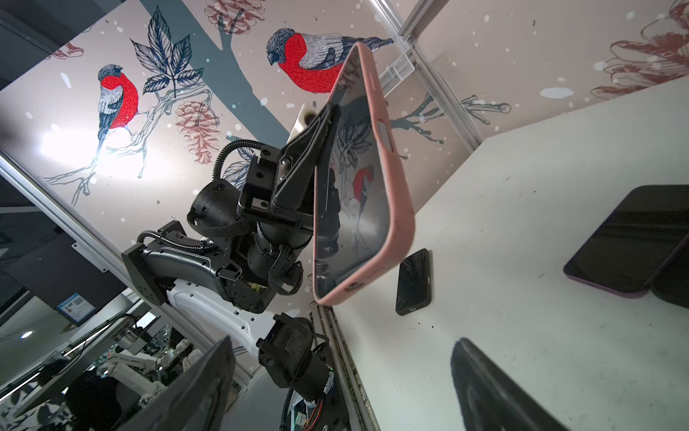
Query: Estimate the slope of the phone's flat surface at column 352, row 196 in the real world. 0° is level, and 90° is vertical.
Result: 34°
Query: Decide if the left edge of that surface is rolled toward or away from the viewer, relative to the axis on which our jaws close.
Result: away
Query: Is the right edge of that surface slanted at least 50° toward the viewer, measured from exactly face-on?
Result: yes
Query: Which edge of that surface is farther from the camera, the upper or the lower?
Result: upper
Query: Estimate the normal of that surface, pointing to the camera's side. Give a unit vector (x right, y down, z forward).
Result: (-0.88, -0.23, -0.40)
